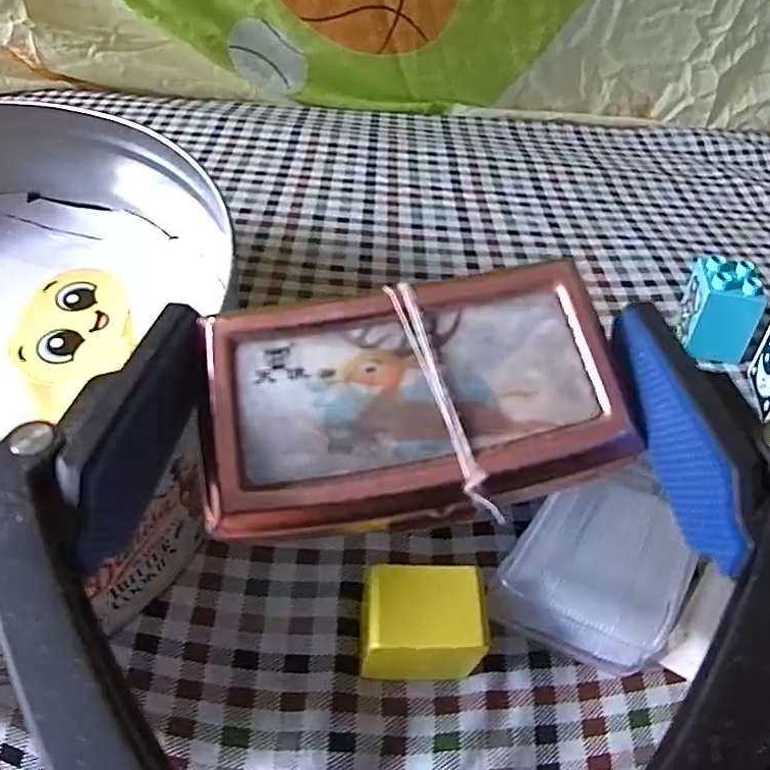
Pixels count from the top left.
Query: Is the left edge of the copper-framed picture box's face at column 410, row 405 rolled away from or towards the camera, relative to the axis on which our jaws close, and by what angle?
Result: 1 deg towards
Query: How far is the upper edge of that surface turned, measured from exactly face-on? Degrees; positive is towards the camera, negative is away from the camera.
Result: -20
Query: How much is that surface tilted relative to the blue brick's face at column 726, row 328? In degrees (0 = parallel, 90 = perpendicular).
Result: 65 deg
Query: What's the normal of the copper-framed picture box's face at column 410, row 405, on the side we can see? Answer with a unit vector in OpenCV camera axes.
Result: [0.00, -0.38, -0.92]
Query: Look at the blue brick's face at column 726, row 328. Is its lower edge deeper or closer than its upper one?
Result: deeper
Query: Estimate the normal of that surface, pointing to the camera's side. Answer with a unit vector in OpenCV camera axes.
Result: [-0.30, 0.63, -0.72]
